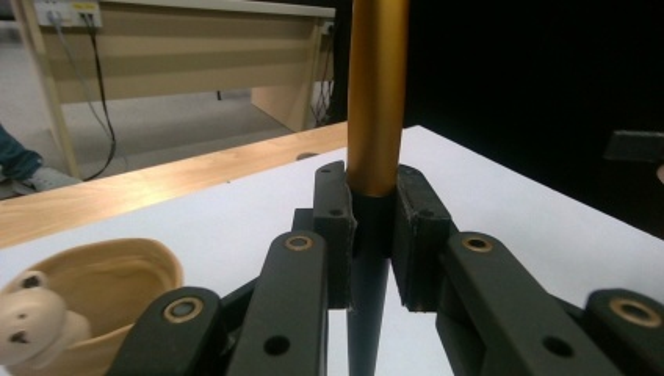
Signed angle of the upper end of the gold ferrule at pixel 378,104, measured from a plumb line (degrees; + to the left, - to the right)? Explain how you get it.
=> Ends: upper 383,0; lower 372,196
Axis, lower to upper (right, down, forward): [0.02, -0.95, -0.31]
Up: [0.16, -0.83, -0.53]
Result: 11
